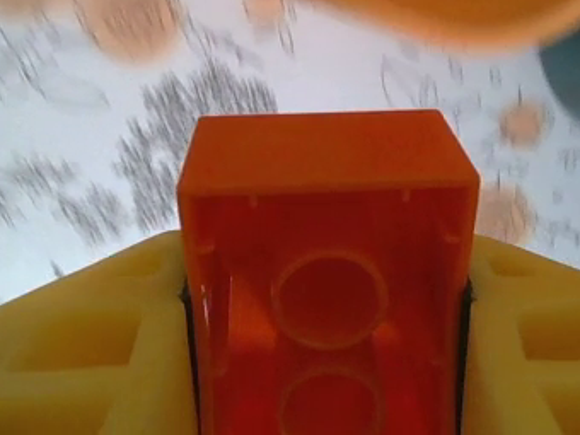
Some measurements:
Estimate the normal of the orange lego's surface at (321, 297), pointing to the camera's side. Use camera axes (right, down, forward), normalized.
[0.05, 0.44, -0.90]
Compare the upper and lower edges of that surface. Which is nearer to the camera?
Upper.
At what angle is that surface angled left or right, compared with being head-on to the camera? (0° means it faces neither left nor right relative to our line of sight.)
6 degrees right.
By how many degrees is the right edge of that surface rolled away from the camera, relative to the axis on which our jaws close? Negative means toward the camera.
5
